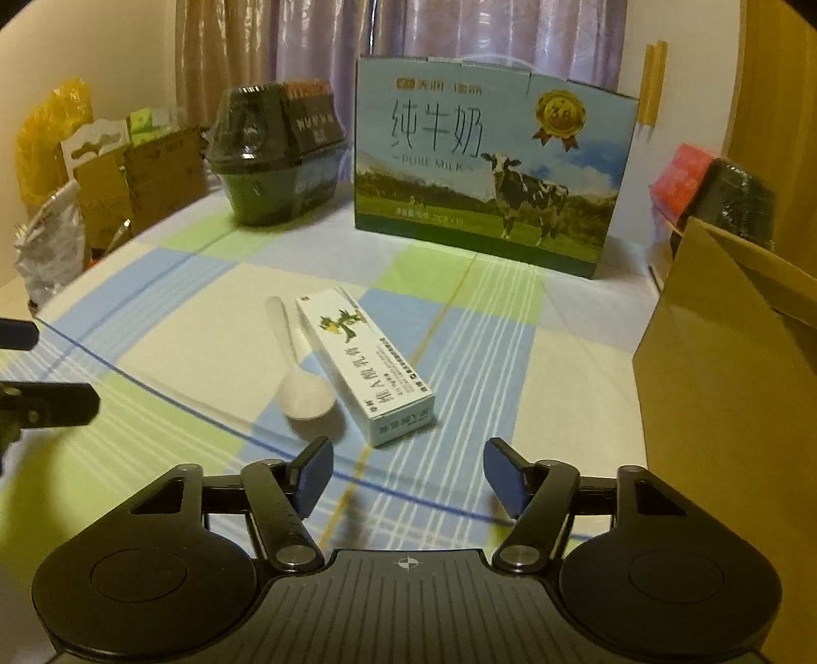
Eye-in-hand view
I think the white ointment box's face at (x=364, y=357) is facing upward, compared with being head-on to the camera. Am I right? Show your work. Normal (right, down, forward): (0.05, -0.79, -0.62)
Result: Yes.
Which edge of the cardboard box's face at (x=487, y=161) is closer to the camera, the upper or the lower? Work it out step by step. Normal (right, down, forward): (-0.30, 0.57, -0.76)
Result: The upper edge.
